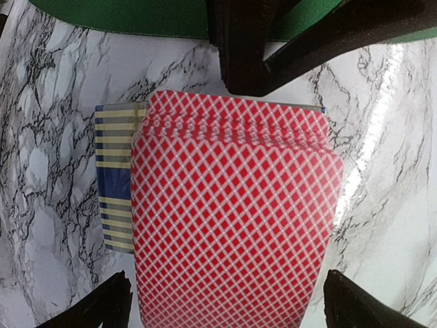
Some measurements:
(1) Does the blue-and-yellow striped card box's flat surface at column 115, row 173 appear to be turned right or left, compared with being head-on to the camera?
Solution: left
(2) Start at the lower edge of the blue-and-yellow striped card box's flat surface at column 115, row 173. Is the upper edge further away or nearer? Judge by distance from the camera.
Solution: nearer
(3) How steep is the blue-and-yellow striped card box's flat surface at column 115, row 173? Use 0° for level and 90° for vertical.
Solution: 0 deg
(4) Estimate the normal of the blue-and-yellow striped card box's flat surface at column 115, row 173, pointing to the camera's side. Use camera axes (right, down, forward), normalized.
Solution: [-0.13, 0.15, -0.98]
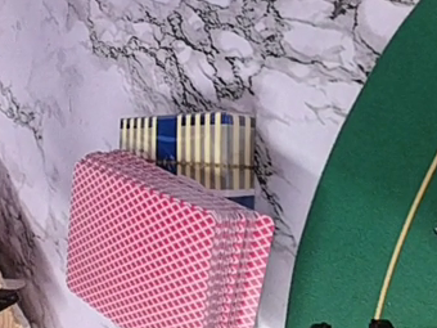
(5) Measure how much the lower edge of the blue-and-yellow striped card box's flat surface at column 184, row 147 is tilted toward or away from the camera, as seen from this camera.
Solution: 3 deg toward the camera
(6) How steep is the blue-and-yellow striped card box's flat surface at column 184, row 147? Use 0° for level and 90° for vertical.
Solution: 1 deg
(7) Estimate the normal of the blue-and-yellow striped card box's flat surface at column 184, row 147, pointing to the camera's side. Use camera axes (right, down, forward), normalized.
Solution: [-0.63, -0.01, -0.78]
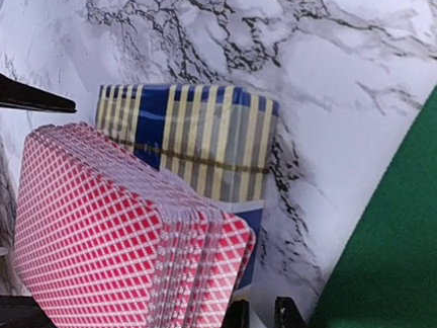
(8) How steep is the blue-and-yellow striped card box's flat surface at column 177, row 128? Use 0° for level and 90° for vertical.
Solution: 1 deg
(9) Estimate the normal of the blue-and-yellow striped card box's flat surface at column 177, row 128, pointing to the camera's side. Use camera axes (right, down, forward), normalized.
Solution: [-0.60, -0.02, -0.80]
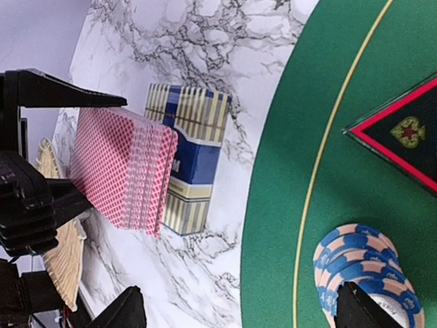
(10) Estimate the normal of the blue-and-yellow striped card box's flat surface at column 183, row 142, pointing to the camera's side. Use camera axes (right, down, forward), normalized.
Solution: [-0.68, -0.04, -0.73]
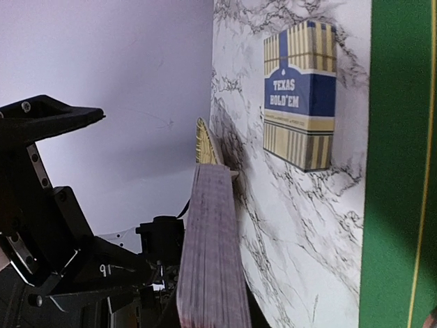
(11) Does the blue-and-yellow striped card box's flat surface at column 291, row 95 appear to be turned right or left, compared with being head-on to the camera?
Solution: left
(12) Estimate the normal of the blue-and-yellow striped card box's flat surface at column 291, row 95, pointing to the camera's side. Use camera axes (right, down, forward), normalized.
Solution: [-0.97, 0.06, -0.24]
